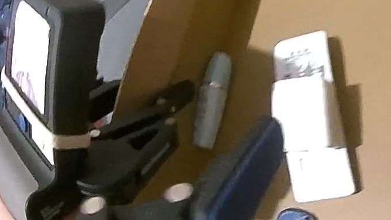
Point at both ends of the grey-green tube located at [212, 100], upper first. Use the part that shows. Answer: [223, 52] and [203, 148]
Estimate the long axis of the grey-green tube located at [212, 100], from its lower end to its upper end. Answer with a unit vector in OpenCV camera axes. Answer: x=0.25, y=-0.96, z=0.10
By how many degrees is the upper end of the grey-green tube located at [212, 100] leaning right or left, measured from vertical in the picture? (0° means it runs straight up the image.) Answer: Right by 12 degrees.
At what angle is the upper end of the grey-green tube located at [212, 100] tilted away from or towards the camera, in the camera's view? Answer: Away from the camera by 8 degrees.
